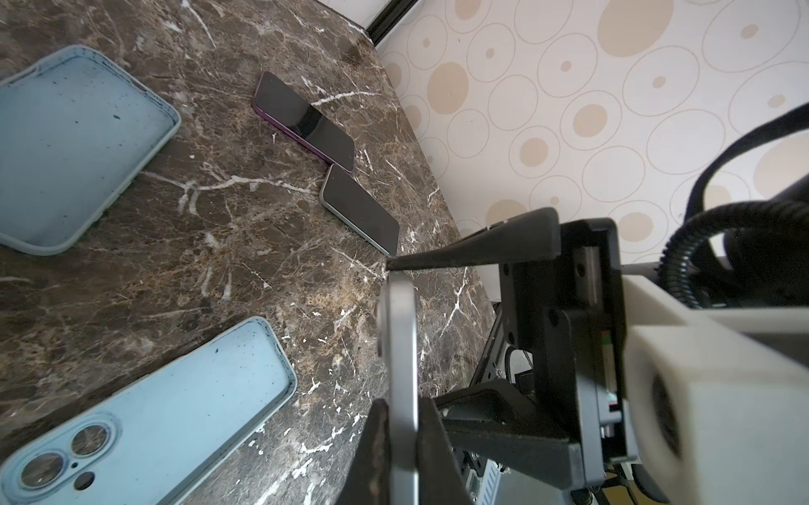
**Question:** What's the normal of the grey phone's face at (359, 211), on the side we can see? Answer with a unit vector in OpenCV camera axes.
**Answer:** x=0.78, y=-0.32, z=-0.54

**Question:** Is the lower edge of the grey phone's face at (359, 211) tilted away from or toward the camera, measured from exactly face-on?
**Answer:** toward

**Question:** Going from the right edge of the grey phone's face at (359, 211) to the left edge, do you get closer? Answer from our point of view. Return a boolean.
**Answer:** true

